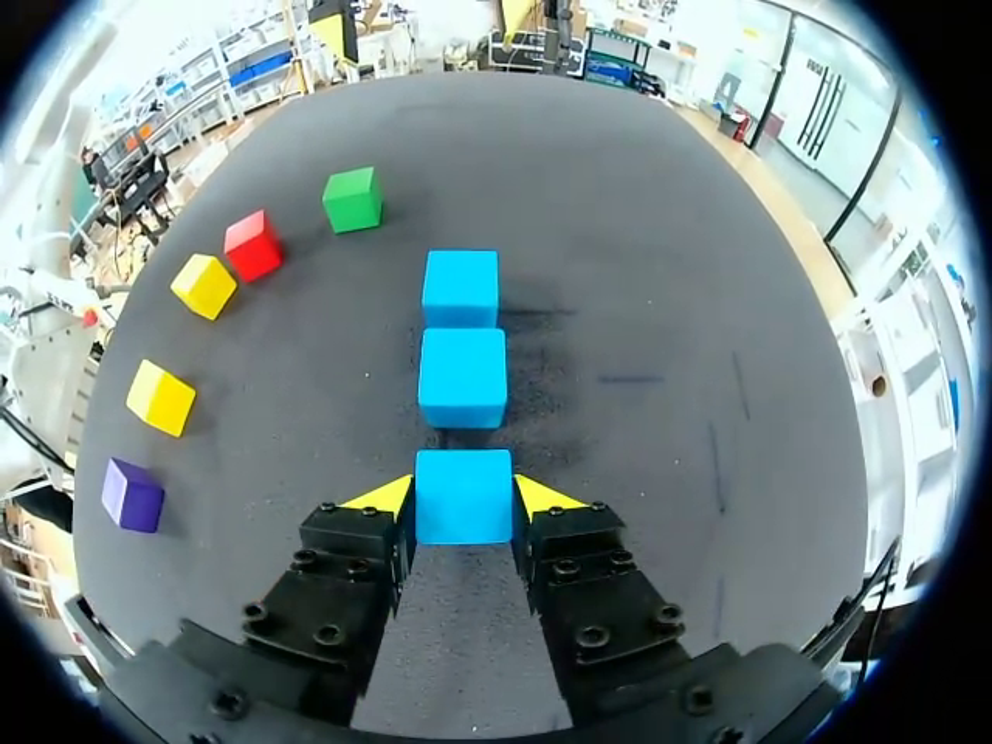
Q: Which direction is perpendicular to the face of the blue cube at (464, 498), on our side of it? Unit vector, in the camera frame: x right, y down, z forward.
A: x=0.08, y=-0.48, z=-0.87
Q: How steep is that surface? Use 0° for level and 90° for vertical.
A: 5 deg
